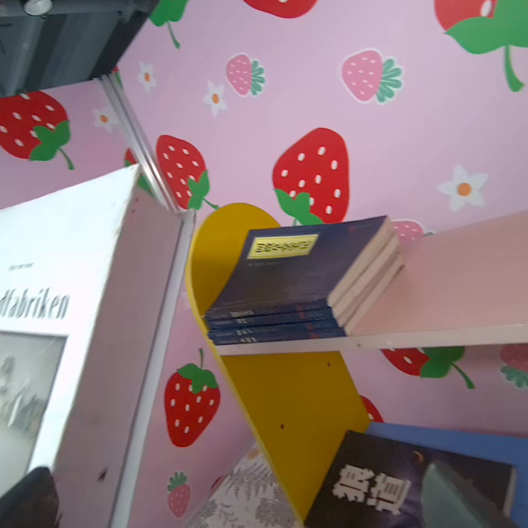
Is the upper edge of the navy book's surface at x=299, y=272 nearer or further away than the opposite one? Further away
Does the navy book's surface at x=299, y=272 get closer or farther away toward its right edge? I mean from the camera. Closer
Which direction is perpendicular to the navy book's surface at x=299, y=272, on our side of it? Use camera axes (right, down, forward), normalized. [-0.50, -0.81, -0.31]
